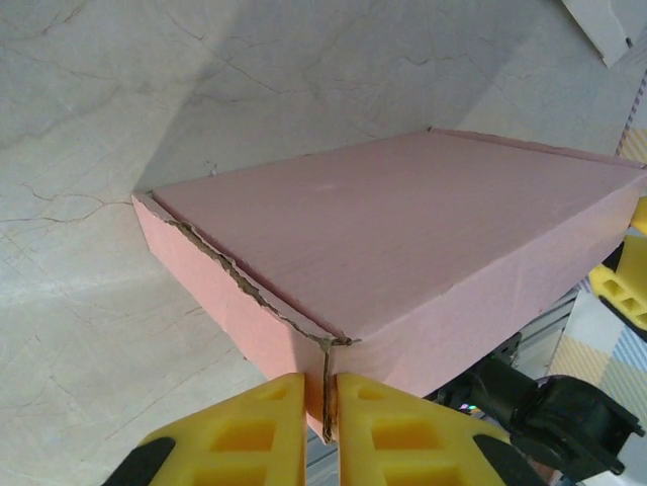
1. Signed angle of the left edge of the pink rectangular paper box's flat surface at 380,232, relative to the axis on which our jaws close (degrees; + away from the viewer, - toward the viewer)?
0
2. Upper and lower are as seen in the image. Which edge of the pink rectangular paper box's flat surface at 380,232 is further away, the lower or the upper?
Upper.
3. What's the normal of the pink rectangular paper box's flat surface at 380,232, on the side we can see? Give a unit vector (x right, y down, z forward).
x=-0.01, y=-0.88, z=-0.47
